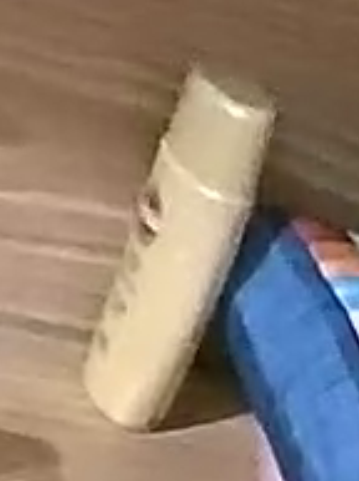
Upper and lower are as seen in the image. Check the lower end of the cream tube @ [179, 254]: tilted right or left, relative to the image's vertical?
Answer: left
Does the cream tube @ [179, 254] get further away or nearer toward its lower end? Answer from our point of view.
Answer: further away
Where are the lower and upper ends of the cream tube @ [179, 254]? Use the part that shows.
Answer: [113, 421] and [239, 84]
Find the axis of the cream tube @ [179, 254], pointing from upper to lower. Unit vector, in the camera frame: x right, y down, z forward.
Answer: [-0.34, 0.86, 0.39]
